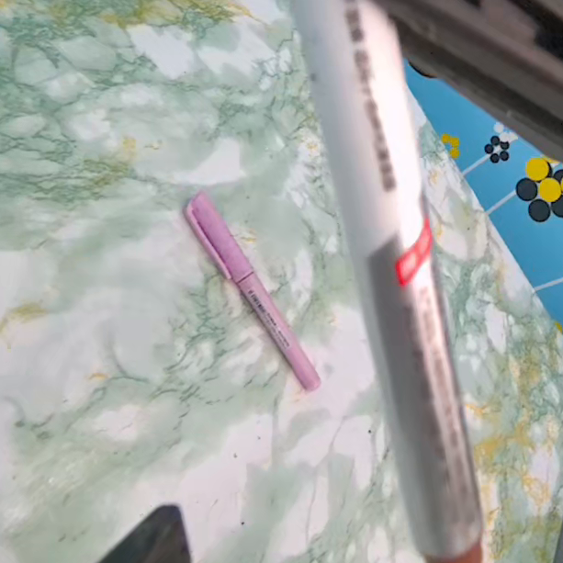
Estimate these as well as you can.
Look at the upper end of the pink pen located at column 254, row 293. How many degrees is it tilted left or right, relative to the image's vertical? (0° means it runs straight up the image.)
Left by 34°.
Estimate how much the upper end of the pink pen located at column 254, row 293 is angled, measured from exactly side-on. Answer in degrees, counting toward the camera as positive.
3
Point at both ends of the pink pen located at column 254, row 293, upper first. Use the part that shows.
column 190, row 198 and column 317, row 386
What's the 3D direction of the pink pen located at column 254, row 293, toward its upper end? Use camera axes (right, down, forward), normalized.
[-0.58, -0.81, -0.07]
